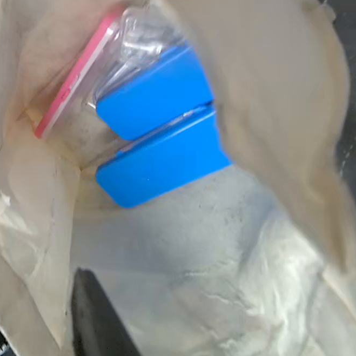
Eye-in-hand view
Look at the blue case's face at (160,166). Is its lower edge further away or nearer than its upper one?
further away
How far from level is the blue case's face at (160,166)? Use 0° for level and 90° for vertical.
37°
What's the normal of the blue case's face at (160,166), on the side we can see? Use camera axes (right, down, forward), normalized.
x=-0.08, y=0.59, z=-0.80
